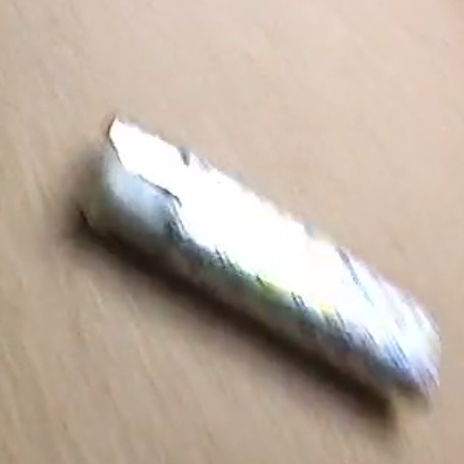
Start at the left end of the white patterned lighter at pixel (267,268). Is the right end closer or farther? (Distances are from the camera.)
Farther
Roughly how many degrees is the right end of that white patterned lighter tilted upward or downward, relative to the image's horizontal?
Down by 34°
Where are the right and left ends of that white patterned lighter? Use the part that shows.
(437,387) and (91,158)
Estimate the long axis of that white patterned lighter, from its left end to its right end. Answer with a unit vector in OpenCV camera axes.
[0.80, 0.50, 0.34]
